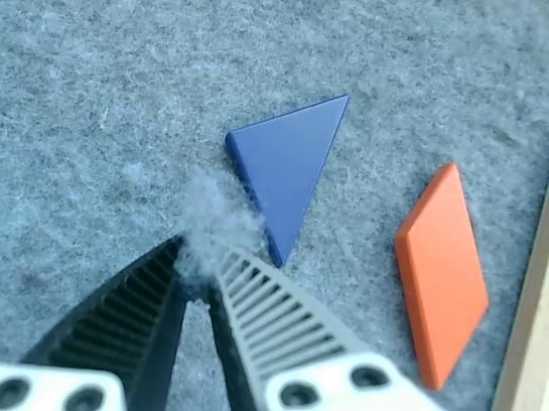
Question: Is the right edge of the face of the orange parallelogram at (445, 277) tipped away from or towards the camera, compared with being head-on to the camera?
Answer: Away

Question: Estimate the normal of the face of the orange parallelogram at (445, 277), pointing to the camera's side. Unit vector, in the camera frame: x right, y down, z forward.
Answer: (0.27, -0.14, -0.95)

